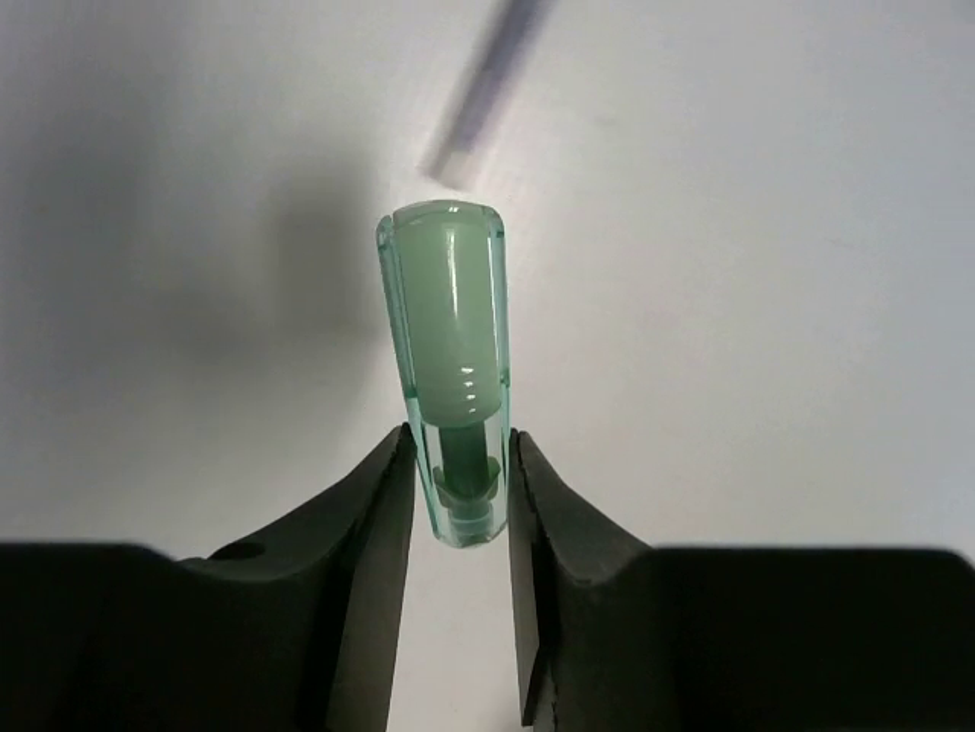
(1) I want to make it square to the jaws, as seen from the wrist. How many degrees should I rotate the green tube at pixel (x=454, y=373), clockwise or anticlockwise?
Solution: Turn it 7° clockwise.
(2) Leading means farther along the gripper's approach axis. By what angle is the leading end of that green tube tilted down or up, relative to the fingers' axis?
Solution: 65° up.
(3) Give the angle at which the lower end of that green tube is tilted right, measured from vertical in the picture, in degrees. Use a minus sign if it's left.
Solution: 8
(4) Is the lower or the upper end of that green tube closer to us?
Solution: The upper end.
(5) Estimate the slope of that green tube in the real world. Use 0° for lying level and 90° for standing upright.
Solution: 3°.
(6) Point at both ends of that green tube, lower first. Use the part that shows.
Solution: (x=478, y=544) and (x=430, y=202)
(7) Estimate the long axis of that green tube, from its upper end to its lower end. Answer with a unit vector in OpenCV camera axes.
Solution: [0.10, 0.90, 0.42]
